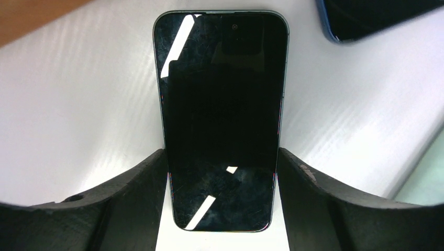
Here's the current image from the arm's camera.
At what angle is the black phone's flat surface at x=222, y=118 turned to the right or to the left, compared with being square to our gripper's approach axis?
left by 1°
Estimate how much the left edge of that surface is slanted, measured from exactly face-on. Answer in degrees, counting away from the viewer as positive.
1
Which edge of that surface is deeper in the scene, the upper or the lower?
lower
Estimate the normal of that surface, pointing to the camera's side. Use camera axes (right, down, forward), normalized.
x=-0.02, y=0.33, z=-0.95
